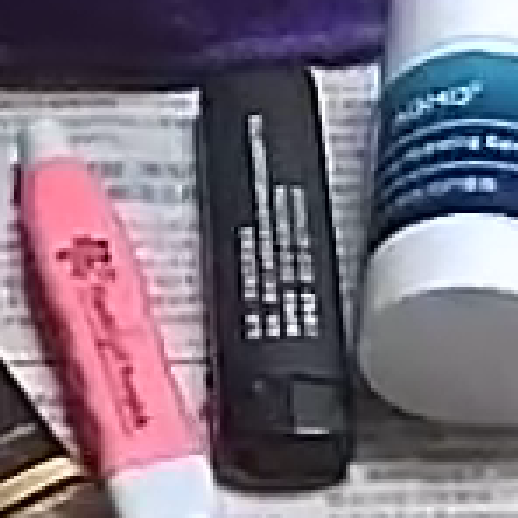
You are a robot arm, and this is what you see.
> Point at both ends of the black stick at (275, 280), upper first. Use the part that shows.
(258, 69) and (290, 492)
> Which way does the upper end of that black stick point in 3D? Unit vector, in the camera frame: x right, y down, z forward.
x=-0.05, y=-0.77, z=0.63
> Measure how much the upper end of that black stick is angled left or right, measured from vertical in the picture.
4° left
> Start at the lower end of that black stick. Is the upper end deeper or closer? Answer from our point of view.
deeper
